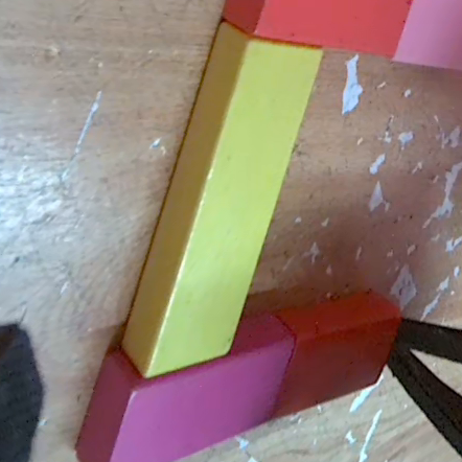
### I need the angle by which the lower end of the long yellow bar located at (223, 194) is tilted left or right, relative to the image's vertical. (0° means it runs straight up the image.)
left by 17°

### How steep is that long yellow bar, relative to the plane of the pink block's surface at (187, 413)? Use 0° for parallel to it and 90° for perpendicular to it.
1°

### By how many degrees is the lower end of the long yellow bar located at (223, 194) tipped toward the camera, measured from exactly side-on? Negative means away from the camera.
-23

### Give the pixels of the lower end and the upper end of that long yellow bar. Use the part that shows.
(166, 383) and (273, 32)

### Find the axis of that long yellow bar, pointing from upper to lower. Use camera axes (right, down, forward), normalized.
(-0.27, 0.87, 0.41)

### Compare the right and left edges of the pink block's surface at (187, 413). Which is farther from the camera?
the right edge

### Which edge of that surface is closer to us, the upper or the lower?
the upper edge

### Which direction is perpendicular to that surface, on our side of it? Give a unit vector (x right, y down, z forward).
(0.59, 0.50, -0.63)

